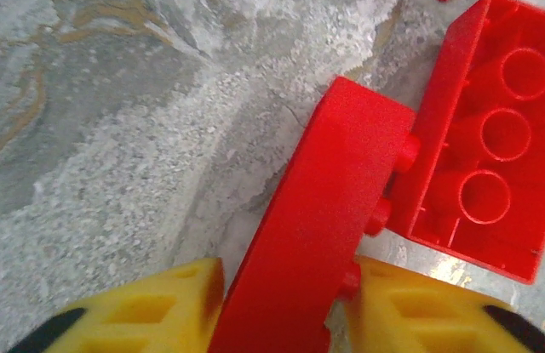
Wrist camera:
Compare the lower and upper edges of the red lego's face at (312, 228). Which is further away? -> the lower edge
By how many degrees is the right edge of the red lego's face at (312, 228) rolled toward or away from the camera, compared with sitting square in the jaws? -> 3 degrees toward the camera
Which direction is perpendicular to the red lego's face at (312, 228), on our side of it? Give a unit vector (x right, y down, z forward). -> (-0.08, 0.11, -0.99)
